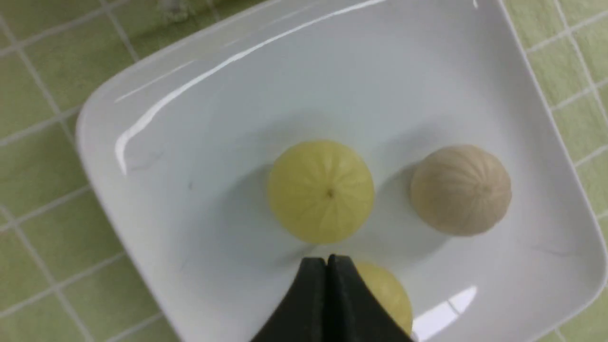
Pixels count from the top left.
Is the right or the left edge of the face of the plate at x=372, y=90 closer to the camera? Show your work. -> Normal (right, down, forward): (0.18, 0.04, -0.98)
Result: Left
